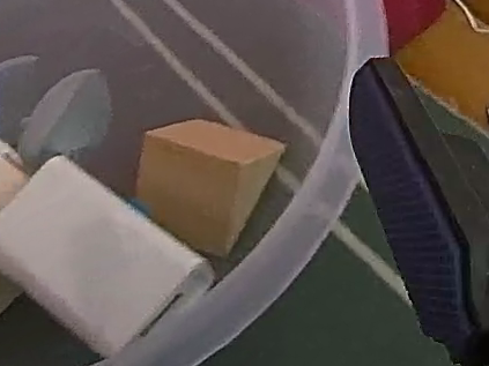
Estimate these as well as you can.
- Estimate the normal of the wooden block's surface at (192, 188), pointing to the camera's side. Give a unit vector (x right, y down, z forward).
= (-0.39, 0.22, -0.89)
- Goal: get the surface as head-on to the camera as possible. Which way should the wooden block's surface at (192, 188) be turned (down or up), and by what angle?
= turn it up by 15°
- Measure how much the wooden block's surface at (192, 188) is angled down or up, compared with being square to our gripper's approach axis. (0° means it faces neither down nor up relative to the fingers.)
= up by 25°
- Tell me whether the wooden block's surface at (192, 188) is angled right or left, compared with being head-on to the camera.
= left
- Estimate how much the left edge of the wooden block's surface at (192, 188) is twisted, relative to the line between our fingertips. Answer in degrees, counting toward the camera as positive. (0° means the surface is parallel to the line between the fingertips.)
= -29
